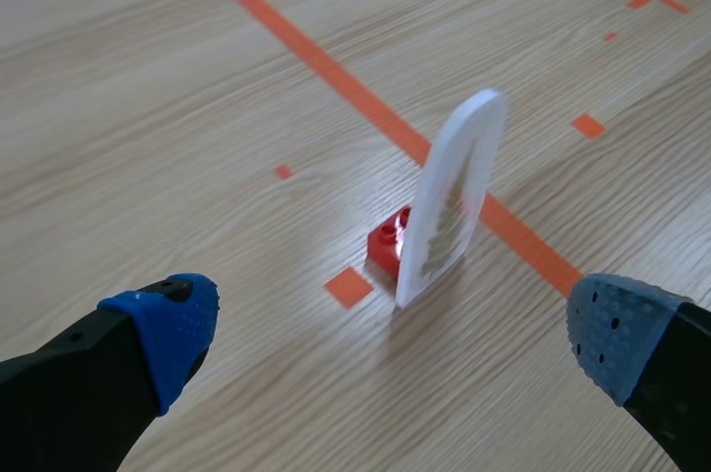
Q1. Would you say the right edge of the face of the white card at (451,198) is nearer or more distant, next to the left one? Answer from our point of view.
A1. More distant

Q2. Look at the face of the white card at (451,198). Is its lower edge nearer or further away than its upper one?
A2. Further away

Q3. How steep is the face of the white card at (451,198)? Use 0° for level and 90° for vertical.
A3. 84°

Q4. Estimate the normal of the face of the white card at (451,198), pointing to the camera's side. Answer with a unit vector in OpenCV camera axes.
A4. (0.71, 0.55, -0.45)

